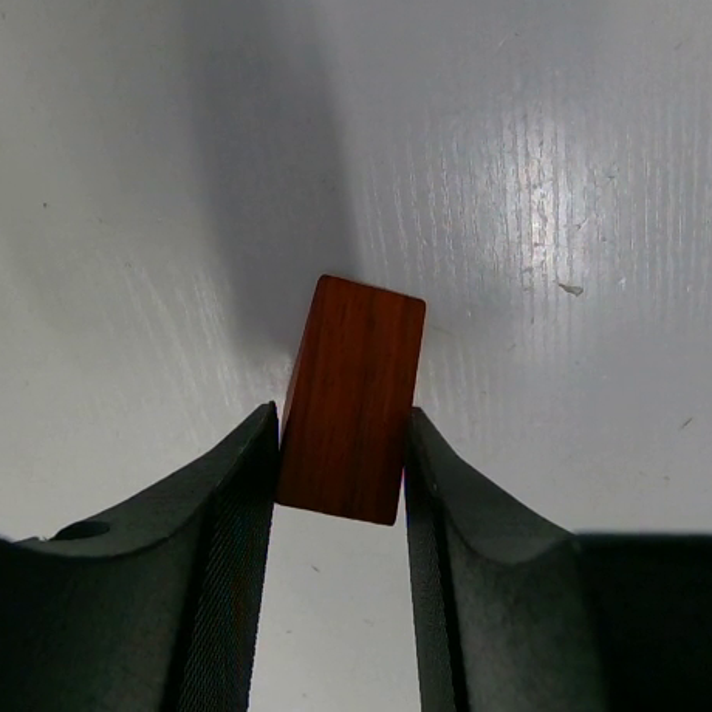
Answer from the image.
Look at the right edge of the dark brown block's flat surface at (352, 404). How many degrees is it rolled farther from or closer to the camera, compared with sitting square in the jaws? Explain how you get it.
Normal (right, down, forward): [0.15, -0.27, -0.95]
Line between the fingertips: [1.00, 0.01, -0.02]
Result: 10° farther from the camera

